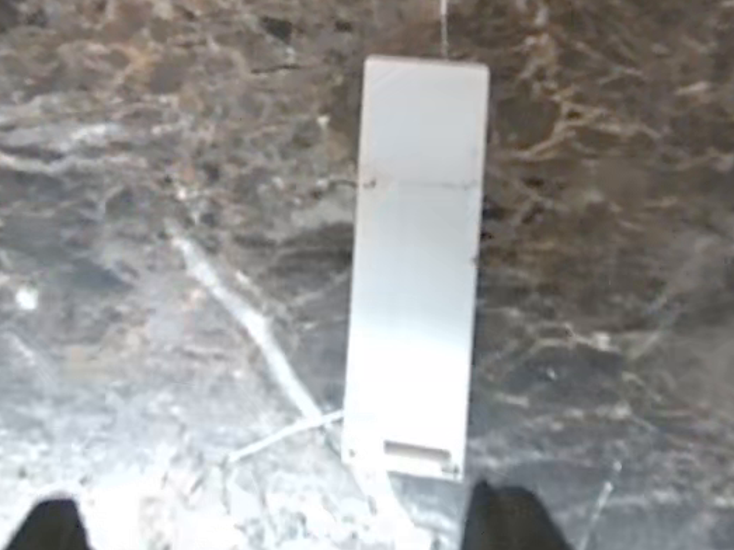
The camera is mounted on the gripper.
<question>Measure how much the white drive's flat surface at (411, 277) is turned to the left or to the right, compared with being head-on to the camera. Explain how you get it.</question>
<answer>Normal (right, down, forward): x=-0.10, y=0.28, z=-0.95
Result: 3 degrees left</answer>
